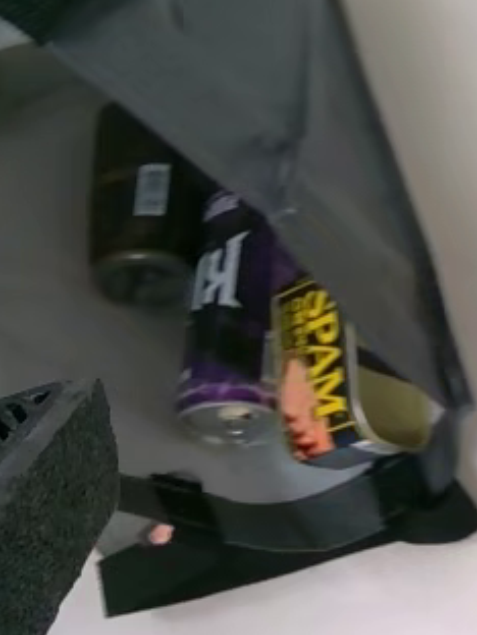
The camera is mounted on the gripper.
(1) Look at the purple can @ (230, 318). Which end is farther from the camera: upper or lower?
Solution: the upper end
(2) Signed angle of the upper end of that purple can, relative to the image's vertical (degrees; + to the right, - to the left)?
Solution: 4
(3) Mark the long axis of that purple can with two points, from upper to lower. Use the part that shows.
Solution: (239, 193) and (222, 442)
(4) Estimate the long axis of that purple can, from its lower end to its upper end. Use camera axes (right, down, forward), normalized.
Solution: x=0.05, y=-0.86, z=0.51
